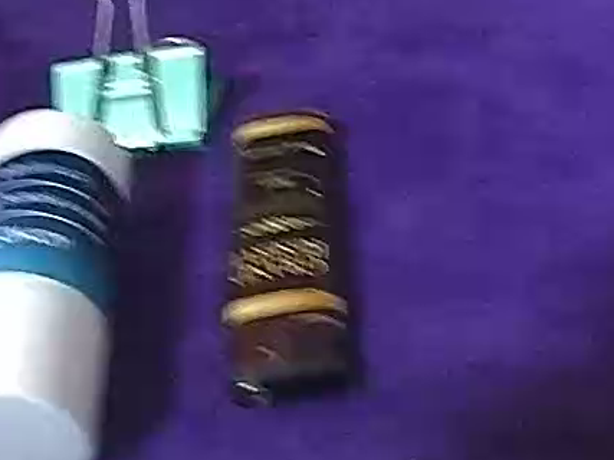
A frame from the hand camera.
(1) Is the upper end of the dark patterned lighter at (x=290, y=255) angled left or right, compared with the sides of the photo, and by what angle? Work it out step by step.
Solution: Ends: upper (x=295, y=111); lower (x=290, y=399)
Result: right by 1°
